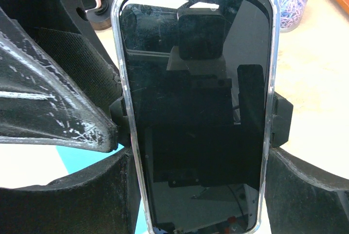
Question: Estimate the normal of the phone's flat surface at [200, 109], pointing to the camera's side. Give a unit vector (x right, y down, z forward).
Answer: x=-0.07, y=0.29, z=-0.95

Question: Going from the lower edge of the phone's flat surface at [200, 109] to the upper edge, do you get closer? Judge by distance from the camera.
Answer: yes

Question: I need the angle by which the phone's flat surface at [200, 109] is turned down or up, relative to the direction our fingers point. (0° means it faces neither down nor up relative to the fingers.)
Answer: 33 degrees up

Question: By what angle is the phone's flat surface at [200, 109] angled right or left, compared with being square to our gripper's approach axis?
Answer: 5 degrees right

